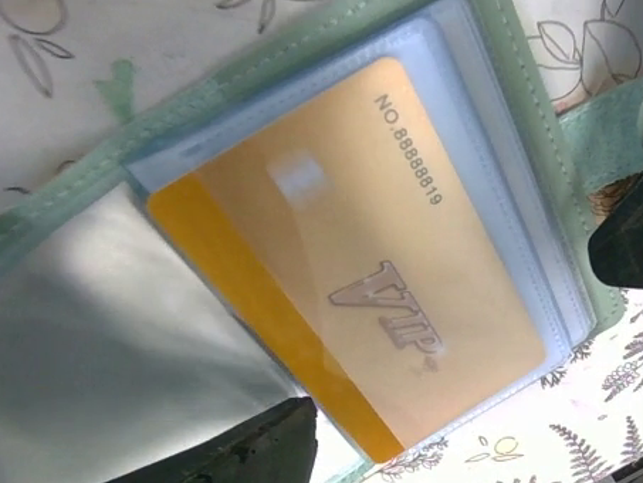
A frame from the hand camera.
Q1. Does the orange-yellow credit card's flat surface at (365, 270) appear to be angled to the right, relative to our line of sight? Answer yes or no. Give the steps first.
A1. Normal (right, down, forward): x=0.15, y=0.35, z=-0.92
Result: Yes.

